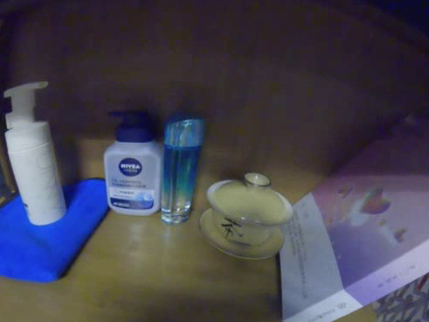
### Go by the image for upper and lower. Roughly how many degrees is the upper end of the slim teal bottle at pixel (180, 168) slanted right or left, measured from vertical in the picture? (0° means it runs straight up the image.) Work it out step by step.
Ends: upper (185, 114); lower (176, 224)
Result: right by 5°

